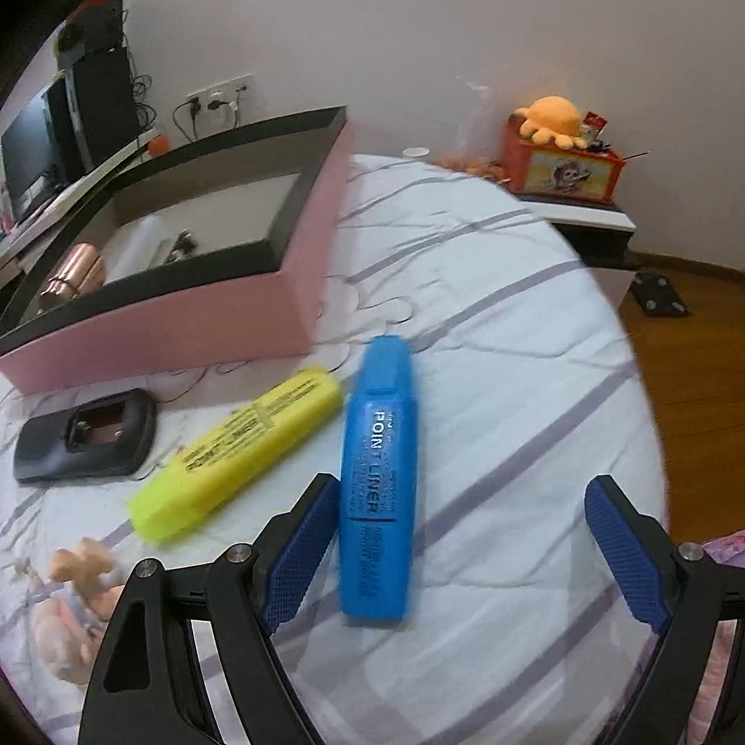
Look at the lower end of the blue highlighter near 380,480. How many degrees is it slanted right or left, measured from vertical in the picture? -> 3 deg left
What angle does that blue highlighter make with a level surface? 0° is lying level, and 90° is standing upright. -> 3 deg
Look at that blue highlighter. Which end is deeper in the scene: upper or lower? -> upper
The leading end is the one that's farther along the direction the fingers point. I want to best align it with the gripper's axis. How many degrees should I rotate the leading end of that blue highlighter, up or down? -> turn it 44 deg down
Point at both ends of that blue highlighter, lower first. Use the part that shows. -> 376,624 and 392,335
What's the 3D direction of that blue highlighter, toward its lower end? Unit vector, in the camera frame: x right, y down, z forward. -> (-0.11, 0.83, -0.54)
